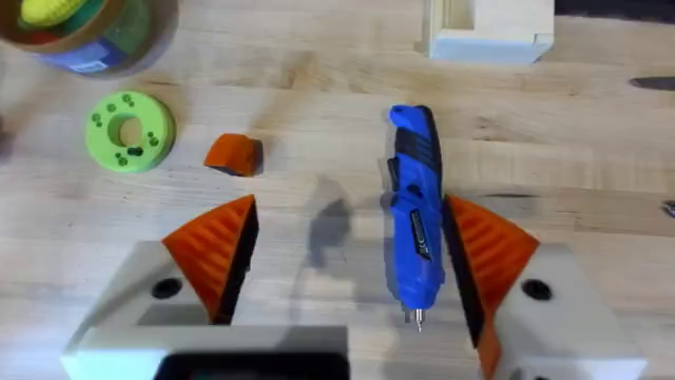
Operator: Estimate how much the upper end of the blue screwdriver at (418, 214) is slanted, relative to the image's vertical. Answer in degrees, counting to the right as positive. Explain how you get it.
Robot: Ends: upper (416, 103); lower (419, 330)
Result: -1
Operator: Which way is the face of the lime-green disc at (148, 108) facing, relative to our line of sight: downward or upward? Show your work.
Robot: Normal (right, down, forward): [-0.02, -0.07, -1.00]
Result: upward
